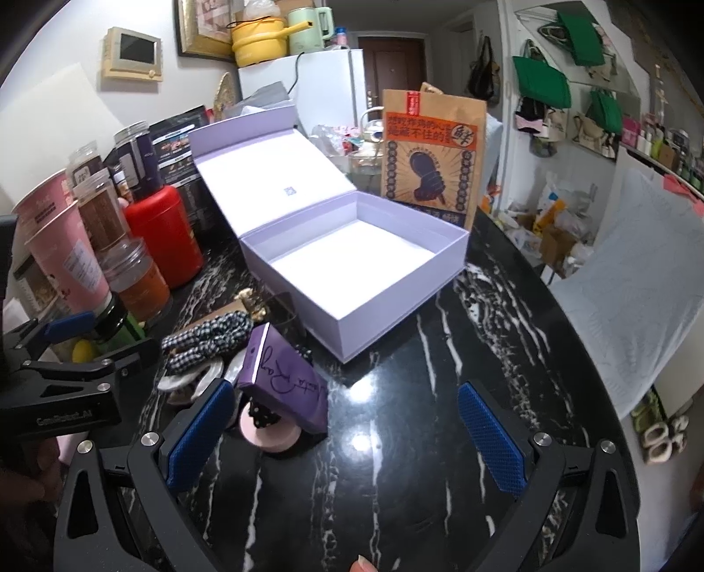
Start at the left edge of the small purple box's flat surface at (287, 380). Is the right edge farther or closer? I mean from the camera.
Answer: Farther
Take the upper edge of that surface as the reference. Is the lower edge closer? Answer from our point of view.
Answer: Yes
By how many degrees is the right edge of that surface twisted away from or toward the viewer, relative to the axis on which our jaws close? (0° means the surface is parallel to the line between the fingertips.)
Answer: 63 deg away
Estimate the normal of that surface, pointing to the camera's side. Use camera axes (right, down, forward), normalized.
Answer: [0.90, -0.33, -0.28]
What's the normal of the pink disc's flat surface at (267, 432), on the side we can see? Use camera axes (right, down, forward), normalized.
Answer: [-0.01, -0.74, -0.67]
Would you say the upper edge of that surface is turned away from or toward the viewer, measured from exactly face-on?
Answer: Away
